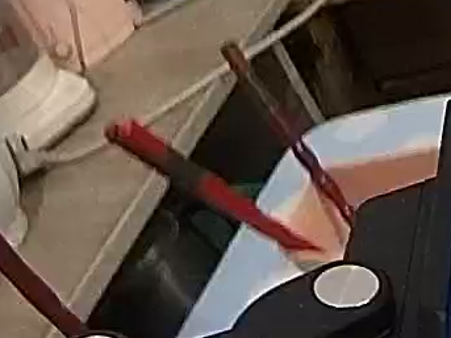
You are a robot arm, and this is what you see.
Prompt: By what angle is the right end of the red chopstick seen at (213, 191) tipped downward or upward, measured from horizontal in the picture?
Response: Downward by 33 deg

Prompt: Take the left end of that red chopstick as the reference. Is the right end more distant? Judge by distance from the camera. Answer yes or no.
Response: Yes

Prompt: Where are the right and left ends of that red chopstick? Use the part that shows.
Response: (318, 255) and (112, 121)

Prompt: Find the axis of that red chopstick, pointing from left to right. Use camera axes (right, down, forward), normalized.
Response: x=0.70, y=0.47, z=0.53

